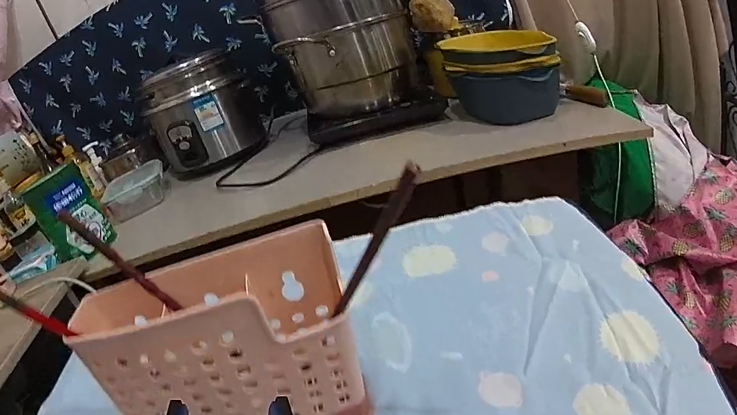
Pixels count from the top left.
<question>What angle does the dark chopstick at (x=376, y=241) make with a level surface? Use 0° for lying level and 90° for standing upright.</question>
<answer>55 deg.</answer>
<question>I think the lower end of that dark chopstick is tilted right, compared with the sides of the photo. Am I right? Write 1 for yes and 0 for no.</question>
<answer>0</answer>
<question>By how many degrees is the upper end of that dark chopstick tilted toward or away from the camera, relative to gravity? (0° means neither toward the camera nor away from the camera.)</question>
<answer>17 deg toward.</answer>
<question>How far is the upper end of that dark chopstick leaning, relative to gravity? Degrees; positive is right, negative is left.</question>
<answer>33</answer>
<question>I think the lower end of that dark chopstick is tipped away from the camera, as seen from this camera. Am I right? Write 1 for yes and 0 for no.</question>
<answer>1</answer>
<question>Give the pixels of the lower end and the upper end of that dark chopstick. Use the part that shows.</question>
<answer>(x=334, y=316) and (x=416, y=164)</answer>
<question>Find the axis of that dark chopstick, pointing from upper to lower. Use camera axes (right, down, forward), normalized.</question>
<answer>x=-0.36, y=0.75, z=0.56</answer>
